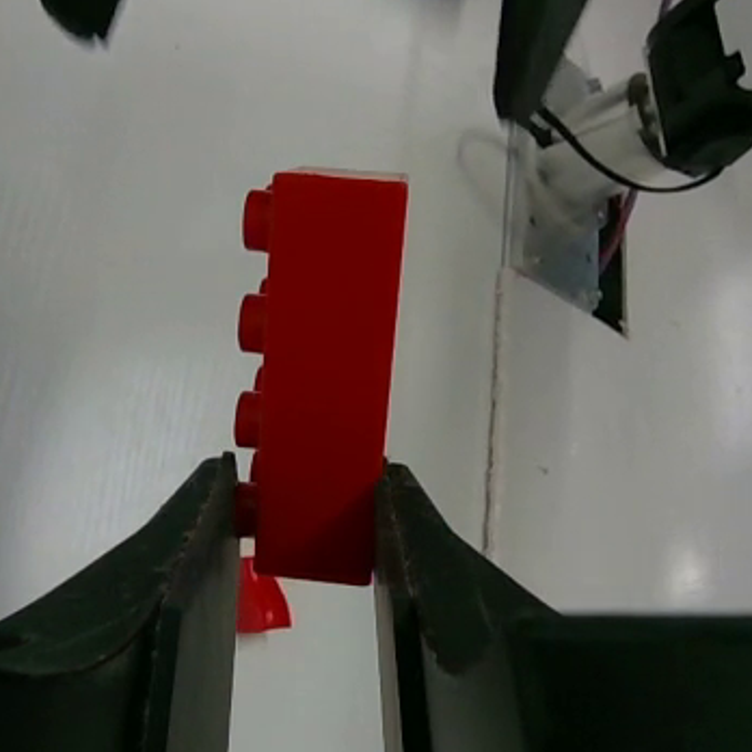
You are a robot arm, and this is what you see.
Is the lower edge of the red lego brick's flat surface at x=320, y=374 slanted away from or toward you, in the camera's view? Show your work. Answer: Normal (right, down, forward): (-0.06, 0.24, -0.97)
Result: Away.
